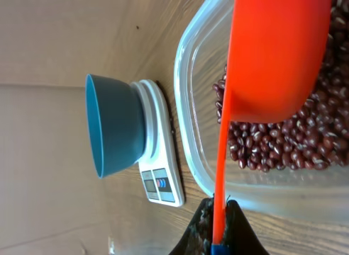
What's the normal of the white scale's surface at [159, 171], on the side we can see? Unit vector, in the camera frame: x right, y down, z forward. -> [-0.89, 0.19, -0.42]
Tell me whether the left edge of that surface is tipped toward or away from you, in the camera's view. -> Away
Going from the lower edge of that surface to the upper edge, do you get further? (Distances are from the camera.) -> No
